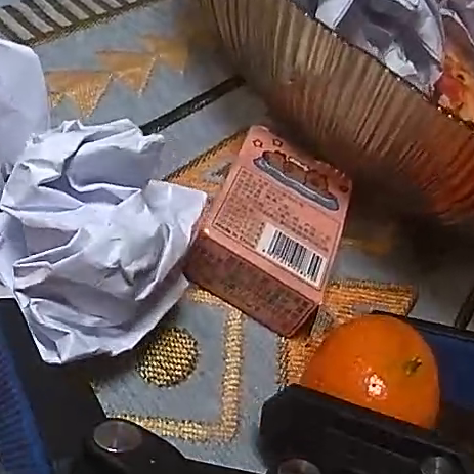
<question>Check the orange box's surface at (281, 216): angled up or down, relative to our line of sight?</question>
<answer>up</answer>
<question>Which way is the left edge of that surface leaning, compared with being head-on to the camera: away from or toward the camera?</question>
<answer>toward</answer>
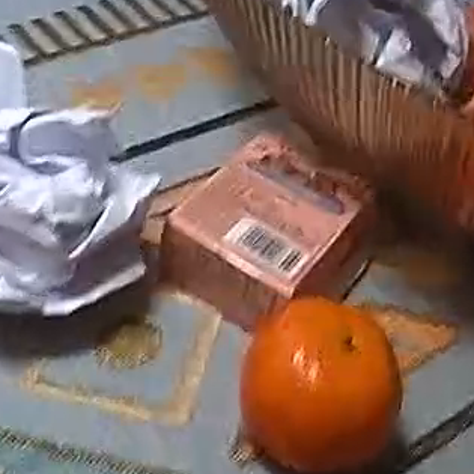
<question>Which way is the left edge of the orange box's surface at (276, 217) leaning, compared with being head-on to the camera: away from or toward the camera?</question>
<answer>toward</answer>
